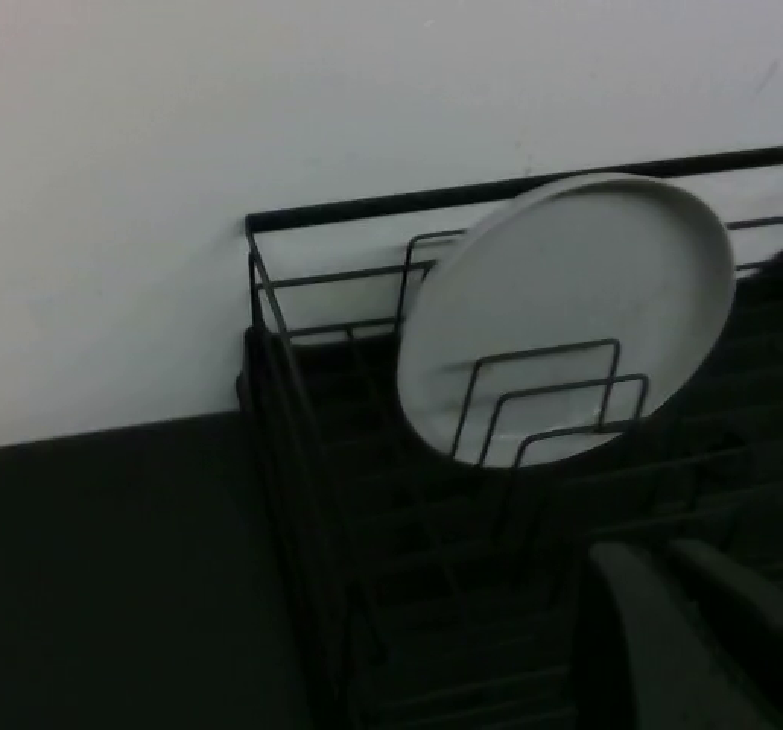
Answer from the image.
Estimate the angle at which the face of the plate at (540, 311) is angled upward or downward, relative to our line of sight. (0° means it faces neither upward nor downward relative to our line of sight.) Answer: 34 degrees downward
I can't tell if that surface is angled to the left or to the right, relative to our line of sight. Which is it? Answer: to the right
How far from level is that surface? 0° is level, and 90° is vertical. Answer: 86 degrees
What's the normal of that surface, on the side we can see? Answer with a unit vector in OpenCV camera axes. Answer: x=0.25, y=0.57, z=-0.79
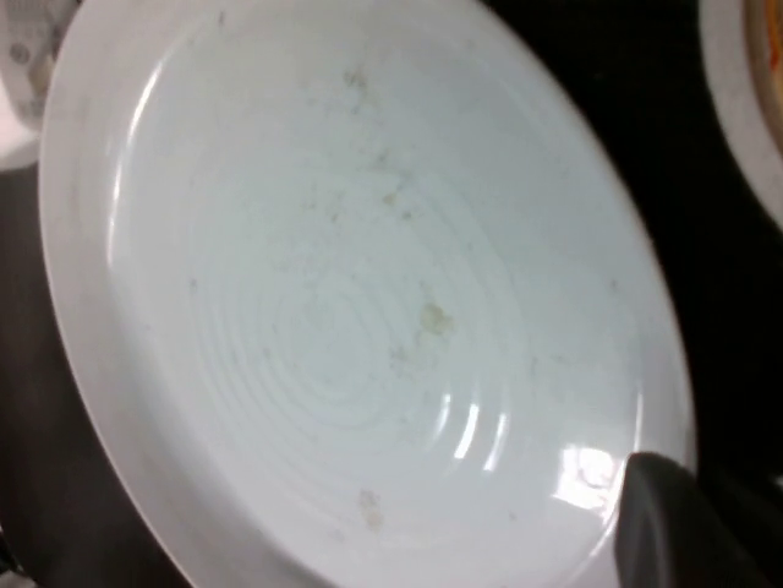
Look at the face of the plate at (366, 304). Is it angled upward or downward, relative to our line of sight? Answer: downward
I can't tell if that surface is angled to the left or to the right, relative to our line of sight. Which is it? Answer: to the left
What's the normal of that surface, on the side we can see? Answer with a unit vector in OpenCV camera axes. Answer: x=-0.62, y=0.31, z=-0.72
